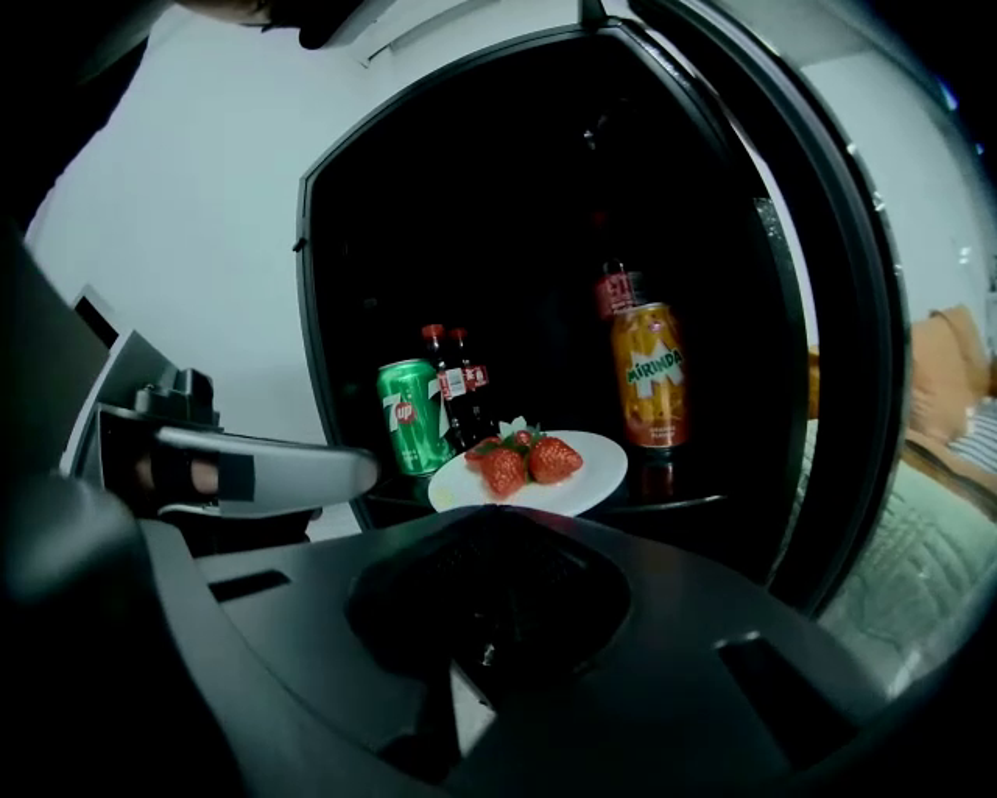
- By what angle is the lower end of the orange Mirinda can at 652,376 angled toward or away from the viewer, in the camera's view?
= 7° away
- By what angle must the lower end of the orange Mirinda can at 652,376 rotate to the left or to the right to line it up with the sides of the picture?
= turn it 7° left
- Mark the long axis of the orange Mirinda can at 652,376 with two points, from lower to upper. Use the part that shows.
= 658,448 and 640,306
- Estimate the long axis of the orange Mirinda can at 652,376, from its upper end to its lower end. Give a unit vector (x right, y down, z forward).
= (0.19, 0.98, 0.10)
